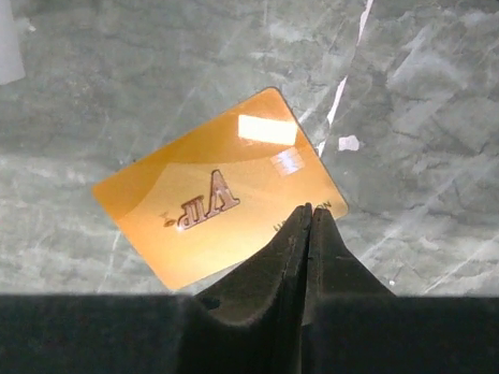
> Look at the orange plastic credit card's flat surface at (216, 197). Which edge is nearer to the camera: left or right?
the right edge
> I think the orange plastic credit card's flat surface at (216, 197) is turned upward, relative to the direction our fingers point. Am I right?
yes
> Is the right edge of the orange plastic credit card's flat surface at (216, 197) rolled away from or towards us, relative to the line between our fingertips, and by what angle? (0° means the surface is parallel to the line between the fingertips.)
5° towards us
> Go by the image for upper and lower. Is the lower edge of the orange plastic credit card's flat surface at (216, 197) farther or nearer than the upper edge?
farther
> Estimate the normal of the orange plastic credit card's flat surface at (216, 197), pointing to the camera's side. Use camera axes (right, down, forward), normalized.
(-0.24, 0.44, -0.87)
